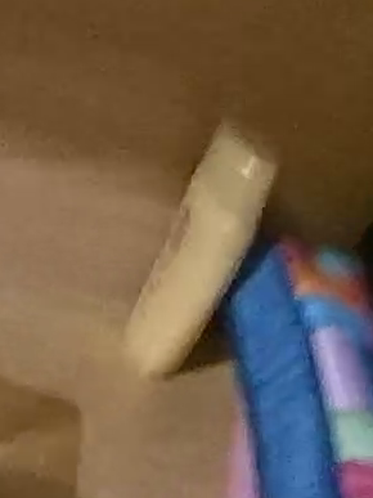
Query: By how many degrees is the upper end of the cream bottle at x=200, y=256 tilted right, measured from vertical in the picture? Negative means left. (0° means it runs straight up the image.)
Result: 25
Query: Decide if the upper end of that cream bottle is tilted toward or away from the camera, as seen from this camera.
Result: Toward
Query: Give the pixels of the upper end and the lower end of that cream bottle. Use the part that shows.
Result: x=252, y=131 and x=138, y=376
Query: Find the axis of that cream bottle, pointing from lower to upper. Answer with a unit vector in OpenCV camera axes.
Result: [0.40, -0.78, -0.49]
